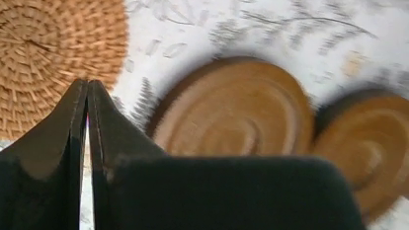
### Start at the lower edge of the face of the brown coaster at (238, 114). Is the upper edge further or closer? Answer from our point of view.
closer

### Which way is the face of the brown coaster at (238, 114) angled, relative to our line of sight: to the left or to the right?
right

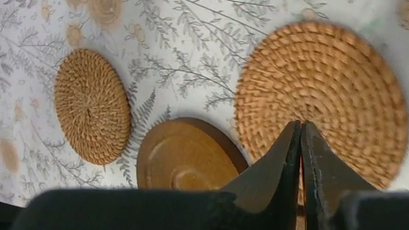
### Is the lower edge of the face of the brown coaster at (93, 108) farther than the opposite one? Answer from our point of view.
yes

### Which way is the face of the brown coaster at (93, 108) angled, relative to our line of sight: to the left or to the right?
left

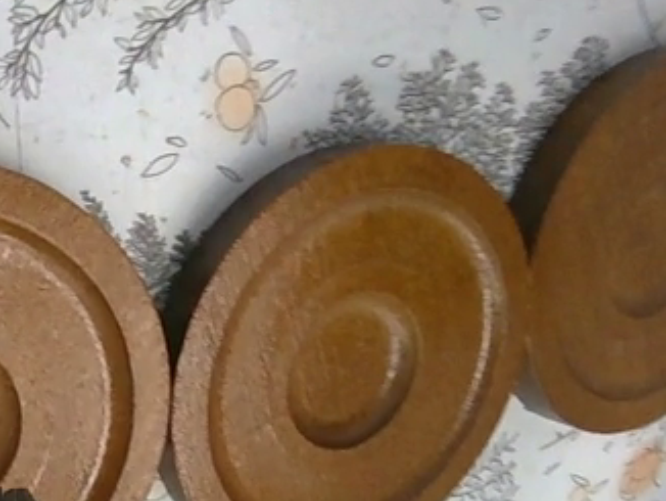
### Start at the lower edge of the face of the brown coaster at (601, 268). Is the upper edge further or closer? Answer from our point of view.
closer

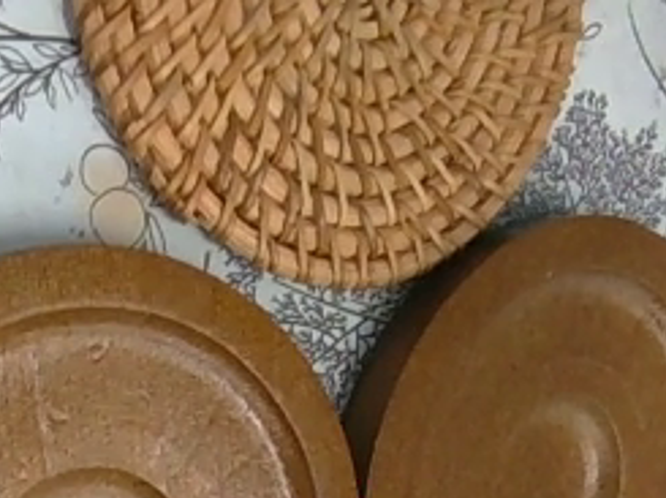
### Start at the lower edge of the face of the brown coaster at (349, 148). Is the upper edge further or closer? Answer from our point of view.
further

